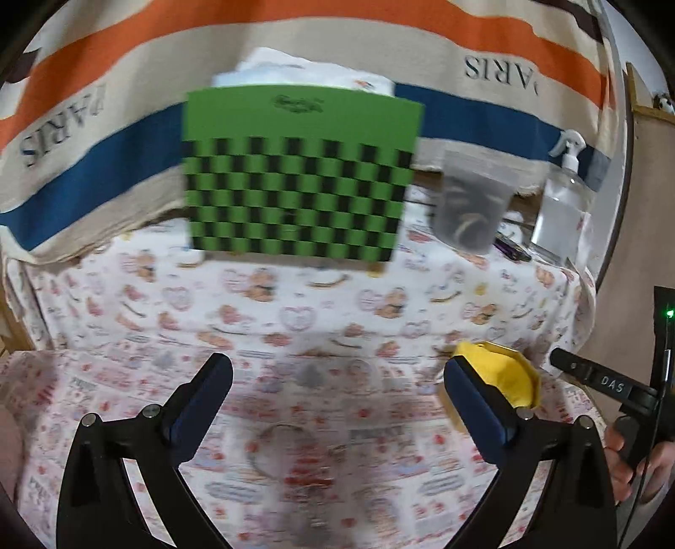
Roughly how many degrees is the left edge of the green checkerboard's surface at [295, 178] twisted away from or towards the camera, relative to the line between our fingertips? Towards by 3°
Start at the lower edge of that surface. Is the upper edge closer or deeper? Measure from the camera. Closer
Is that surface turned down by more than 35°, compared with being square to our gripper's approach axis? No
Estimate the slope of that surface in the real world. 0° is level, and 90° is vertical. 87°
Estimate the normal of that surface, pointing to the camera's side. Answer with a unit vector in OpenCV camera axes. [0.06, 0.52, -0.85]
